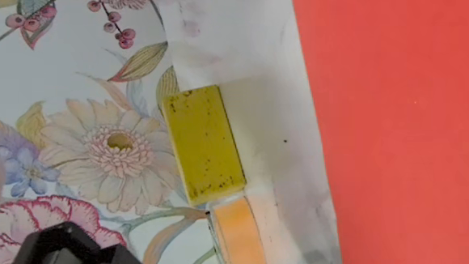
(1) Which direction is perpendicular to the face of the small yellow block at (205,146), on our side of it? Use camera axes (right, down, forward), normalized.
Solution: x=-0.06, y=-0.10, z=-0.99
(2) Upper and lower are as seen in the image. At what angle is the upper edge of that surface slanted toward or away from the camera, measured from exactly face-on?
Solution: 5° away
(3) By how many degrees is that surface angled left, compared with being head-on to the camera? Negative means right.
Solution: 6
